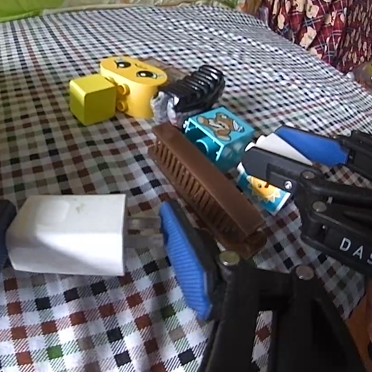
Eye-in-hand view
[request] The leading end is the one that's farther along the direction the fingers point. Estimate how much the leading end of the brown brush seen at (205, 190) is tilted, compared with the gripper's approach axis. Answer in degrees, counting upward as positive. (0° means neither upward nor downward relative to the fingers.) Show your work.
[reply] Ends: upper (152, 128); lower (255, 253)
Axis, lower to upper (right, down, forward): x=-0.57, y=-0.70, z=0.44
Fingers: x=-0.34, y=-0.44, z=0.83
Result: 23
